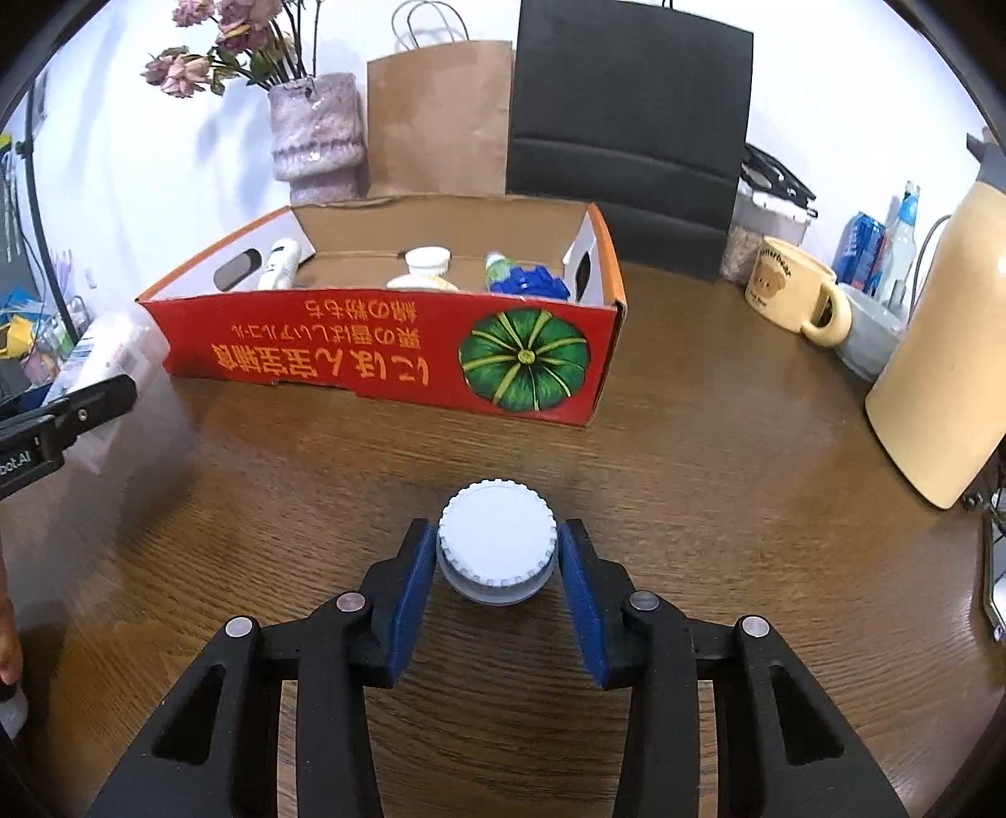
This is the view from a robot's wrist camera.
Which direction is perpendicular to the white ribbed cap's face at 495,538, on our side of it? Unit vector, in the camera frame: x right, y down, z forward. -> x=-0.02, y=-0.69, z=-0.72
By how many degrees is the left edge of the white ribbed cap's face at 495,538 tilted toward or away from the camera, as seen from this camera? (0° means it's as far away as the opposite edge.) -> Away by 2 degrees.
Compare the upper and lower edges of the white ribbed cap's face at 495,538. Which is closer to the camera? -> Lower.
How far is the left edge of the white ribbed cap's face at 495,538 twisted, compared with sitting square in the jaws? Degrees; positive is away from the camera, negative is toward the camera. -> 2
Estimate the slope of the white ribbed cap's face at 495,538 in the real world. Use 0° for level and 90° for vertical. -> 5 degrees.
